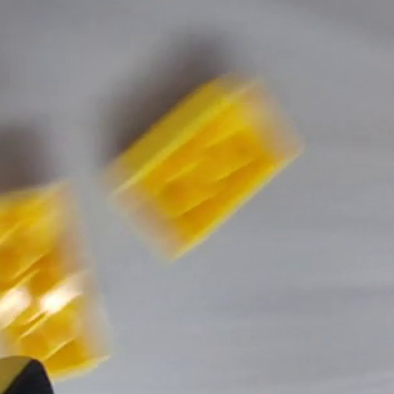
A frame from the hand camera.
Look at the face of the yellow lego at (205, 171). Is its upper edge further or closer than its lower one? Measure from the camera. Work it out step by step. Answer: Normal (right, down, forward): (0.42, 0.32, -0.85)
Result: Closer
